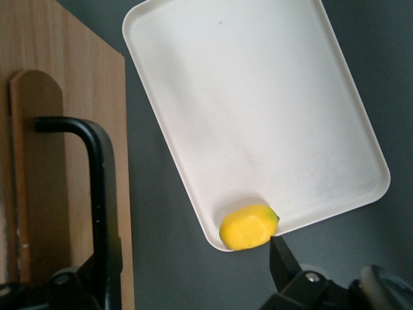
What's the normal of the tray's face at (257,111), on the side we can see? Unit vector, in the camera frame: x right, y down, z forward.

x=-0.13, y=0.07, z=-0.99

